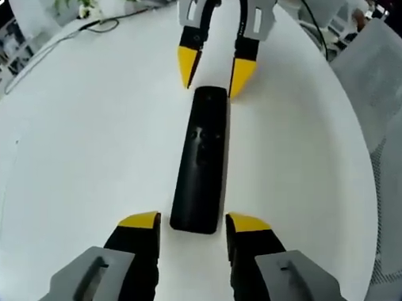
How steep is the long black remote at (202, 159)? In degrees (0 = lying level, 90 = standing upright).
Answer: 1 deg
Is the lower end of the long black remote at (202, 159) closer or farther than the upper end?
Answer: closer
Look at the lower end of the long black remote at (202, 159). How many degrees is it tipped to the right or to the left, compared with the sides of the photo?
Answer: left by 8 deg
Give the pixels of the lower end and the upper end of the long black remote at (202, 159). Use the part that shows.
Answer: (190, 231) and (211, 86)
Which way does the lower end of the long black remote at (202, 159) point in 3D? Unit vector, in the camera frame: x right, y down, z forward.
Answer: x=-0.13, y=0.91, z=-0.39
